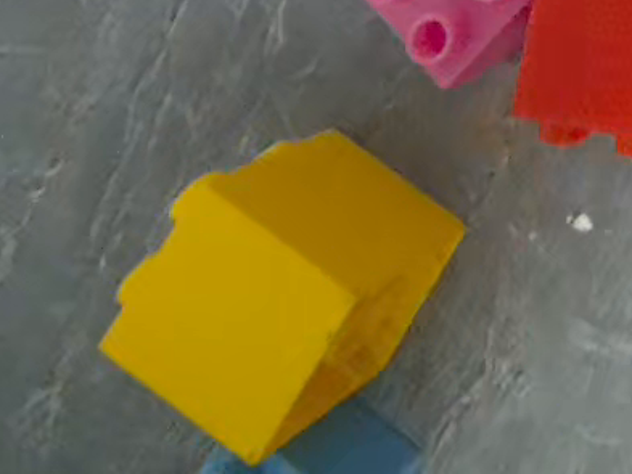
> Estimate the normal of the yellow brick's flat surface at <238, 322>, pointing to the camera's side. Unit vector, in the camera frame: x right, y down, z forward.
[-0.61, 0.27, -0.75]
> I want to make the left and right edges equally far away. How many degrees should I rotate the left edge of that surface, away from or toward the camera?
turn it 41° toward the camera
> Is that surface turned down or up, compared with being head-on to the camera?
down
